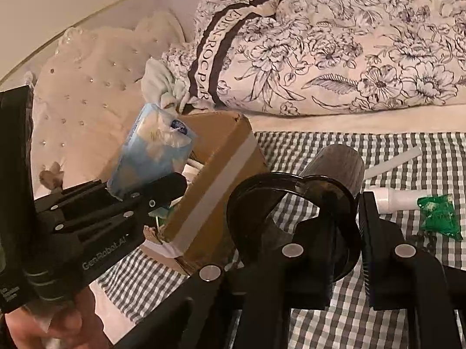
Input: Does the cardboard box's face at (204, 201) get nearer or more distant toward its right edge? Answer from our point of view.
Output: more distant
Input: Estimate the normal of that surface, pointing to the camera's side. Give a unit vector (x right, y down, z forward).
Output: x=0.78, y=0.04, z=-0.63
